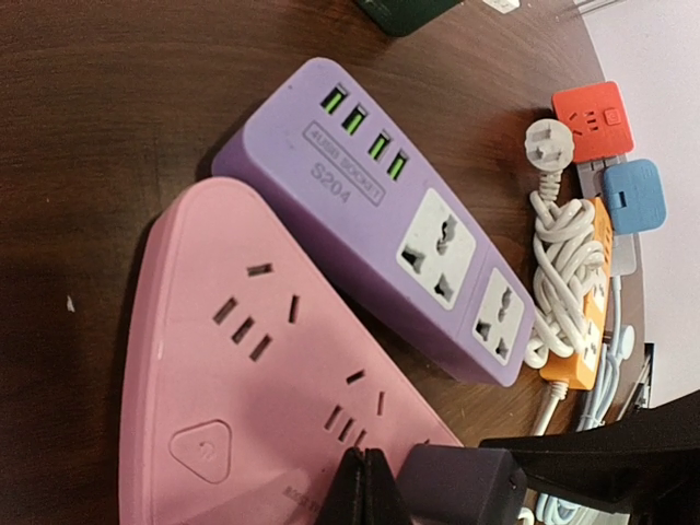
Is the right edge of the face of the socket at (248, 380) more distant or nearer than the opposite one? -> more distant
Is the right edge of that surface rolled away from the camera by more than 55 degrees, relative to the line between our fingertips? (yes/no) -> no
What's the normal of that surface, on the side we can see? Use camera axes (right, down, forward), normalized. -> [0.64, -0.17, -0.75]
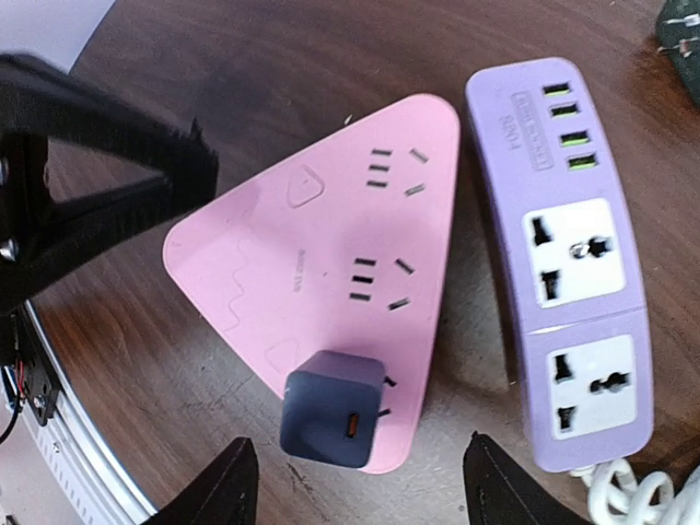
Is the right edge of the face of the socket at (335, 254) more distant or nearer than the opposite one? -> nearer
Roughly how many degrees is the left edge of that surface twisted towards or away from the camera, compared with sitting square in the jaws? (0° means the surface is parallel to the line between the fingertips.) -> 6 degrees away
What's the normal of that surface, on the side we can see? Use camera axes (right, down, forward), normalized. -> [-0.13, -0.06, -0.99]
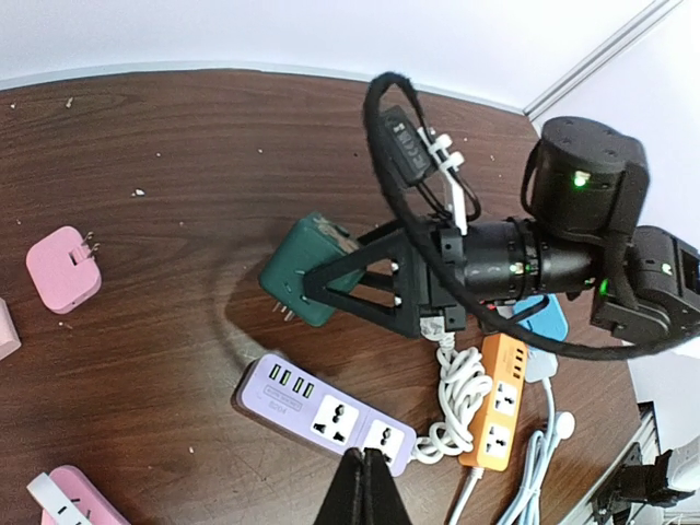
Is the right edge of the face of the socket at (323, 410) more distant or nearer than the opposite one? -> more distant
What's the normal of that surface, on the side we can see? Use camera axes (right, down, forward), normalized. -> [0.41, -0.36, -0.84]
